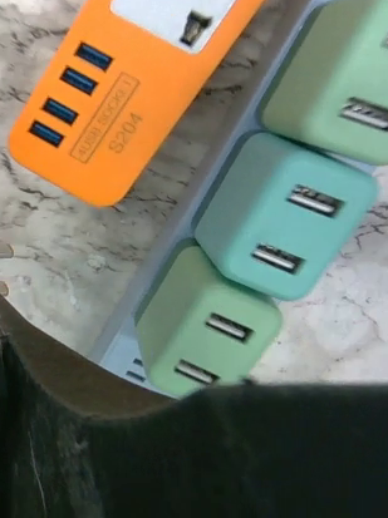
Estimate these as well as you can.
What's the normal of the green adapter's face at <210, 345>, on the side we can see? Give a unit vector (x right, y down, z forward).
[0.14, 0.32, -0.94]
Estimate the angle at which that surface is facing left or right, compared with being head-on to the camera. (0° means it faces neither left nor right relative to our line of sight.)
10 degrees right
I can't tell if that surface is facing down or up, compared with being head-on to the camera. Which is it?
down
